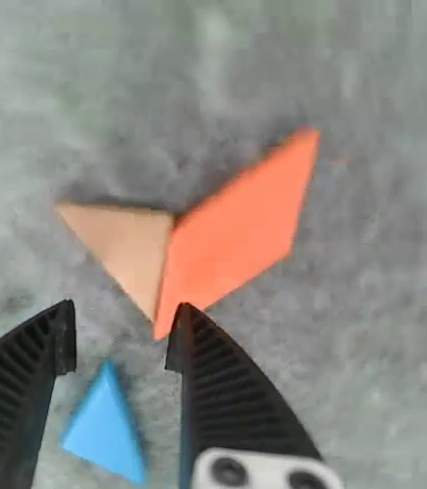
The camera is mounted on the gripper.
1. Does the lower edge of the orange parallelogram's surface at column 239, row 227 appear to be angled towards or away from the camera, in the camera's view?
Away
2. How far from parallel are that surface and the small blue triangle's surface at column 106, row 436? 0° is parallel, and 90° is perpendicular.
6°
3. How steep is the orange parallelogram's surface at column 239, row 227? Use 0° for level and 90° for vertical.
5°
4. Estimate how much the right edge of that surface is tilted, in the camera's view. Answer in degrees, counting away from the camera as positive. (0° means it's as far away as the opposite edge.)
13
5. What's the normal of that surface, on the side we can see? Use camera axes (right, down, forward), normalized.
(0.16, 0.36, -0.92)
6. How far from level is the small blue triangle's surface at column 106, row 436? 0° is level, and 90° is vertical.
3°
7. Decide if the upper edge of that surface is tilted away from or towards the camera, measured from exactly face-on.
Towards
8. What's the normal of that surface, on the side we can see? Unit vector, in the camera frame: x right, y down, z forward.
(0.18, 0.27, -0.95)
